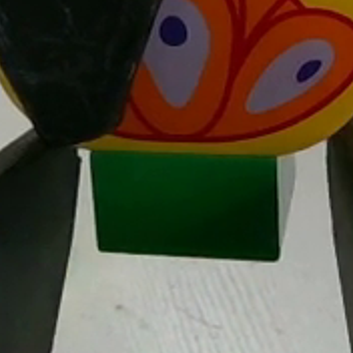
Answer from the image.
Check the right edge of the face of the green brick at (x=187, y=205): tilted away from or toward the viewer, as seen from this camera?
Toward

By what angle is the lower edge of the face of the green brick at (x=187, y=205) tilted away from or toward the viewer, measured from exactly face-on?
27° away

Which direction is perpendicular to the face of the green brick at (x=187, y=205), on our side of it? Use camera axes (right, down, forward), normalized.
(-0.17, 0.42, -0.89)

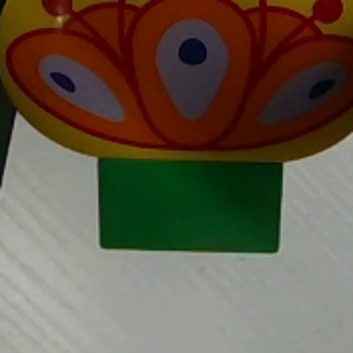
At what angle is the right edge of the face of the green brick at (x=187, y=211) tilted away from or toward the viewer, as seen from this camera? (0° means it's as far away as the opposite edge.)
3° toward

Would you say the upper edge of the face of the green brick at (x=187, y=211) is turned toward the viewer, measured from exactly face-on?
Yes

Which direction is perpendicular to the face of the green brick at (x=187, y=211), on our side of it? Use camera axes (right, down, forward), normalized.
(-0.05, 0.61, -0.79)

